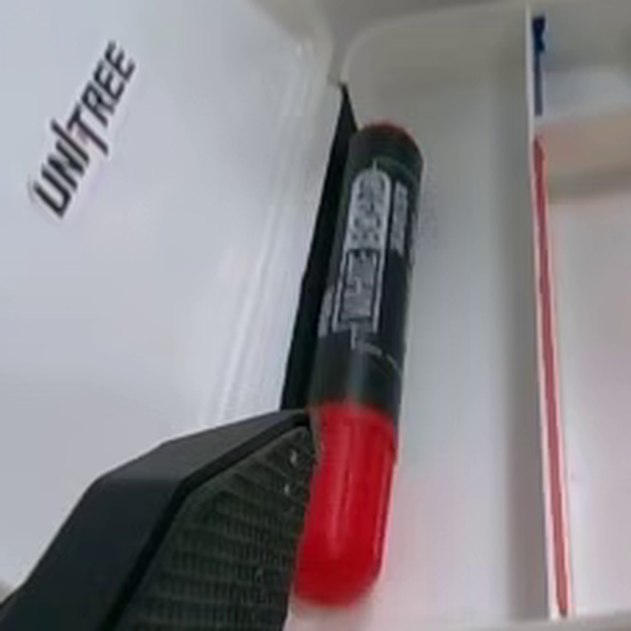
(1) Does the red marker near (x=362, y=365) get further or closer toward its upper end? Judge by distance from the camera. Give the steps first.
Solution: Ends: upper (x=385, y=124); lower (x=341, y=605)
Axis, lower to upper (right, down, forward): x=0.10, y=-0.69, z=0.72
Result: further
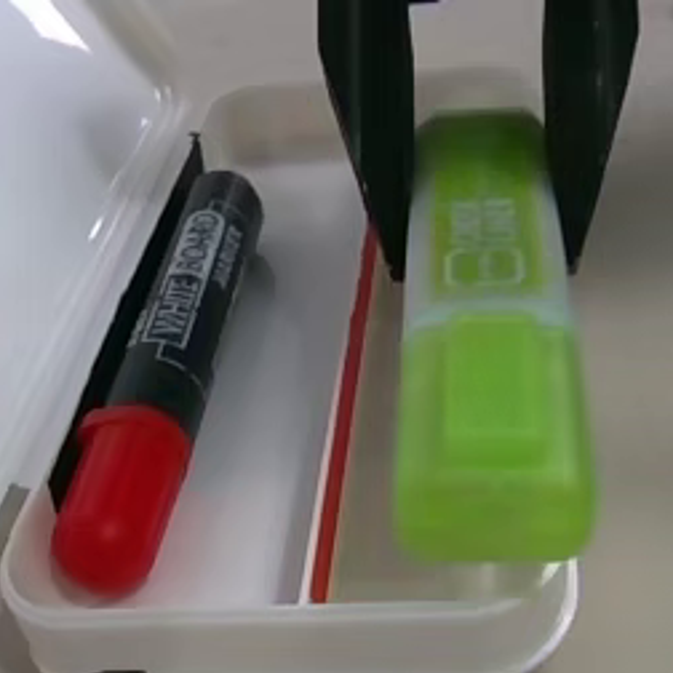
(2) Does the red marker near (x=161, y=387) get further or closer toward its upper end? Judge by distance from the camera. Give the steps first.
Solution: Ends: upper (x=239, y=176); lower (x=87, y=589)
Axis, lower to upper (right, down, forward): x=0.13, y=-0.58, z=0.81
Result: further
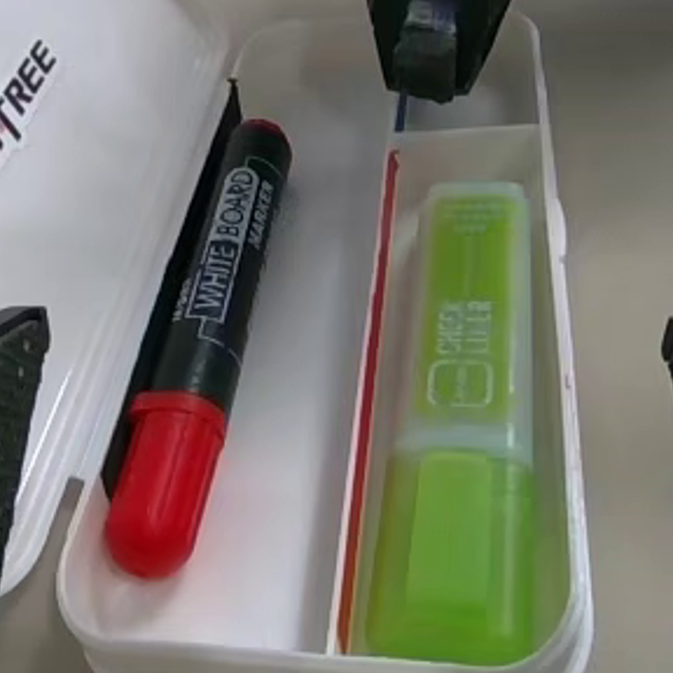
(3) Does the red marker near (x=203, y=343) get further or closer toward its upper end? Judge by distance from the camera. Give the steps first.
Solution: Ends: upper (x=268, y=122); lower (x=136, y=575)
Axis, lower to upper (right, down, forward): x=0.13, y=-0.77, z=0.62
Result: further
